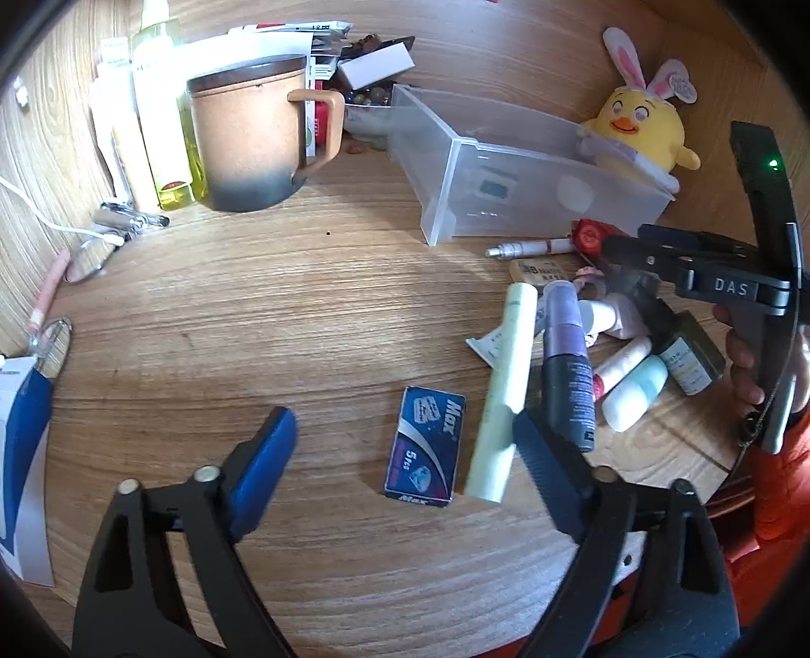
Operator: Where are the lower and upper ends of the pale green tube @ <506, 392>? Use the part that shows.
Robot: <480, 499> and <522, 282>
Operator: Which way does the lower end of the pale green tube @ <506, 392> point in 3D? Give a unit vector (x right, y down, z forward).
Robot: [-0.31, 0.83, -0.47]
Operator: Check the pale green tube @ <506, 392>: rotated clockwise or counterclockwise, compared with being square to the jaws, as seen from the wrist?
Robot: clockwise
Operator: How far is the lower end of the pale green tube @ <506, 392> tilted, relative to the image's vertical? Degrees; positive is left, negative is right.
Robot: 11
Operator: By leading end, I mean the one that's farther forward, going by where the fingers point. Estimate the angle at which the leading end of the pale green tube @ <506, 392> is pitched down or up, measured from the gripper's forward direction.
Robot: up by 45 deg
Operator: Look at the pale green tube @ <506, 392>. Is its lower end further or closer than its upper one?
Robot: closer
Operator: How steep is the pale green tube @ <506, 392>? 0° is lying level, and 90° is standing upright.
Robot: 8 deg
